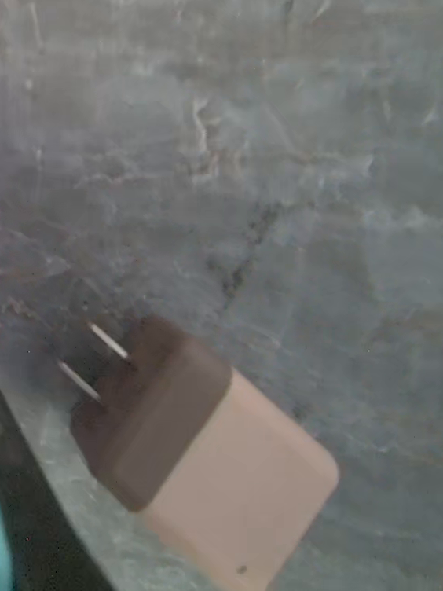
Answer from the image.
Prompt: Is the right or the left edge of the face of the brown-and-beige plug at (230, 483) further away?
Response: The right edge.

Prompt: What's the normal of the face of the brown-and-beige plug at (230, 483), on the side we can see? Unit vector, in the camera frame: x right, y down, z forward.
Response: [0.48, 0.20, -0.85]

